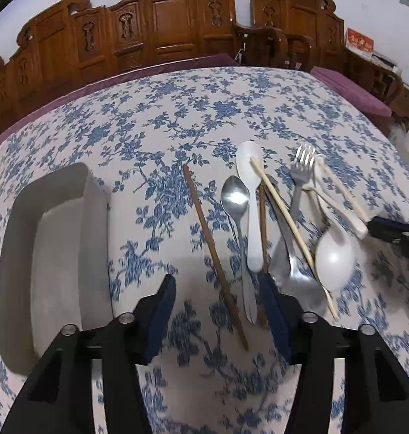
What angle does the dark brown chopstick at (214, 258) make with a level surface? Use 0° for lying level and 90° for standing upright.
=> 0°
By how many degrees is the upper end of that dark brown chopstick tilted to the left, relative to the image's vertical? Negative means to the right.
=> 18
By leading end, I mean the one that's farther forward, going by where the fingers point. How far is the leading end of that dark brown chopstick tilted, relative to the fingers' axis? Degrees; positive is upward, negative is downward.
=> 45
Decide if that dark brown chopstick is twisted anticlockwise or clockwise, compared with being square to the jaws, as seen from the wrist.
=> anticlockwise
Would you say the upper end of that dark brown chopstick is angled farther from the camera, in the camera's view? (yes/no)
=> yes
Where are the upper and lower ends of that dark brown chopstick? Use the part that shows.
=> (184, 164) and (247, 350)
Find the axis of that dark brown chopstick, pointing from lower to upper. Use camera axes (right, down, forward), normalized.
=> (-0.27, -0.81, 0.52)
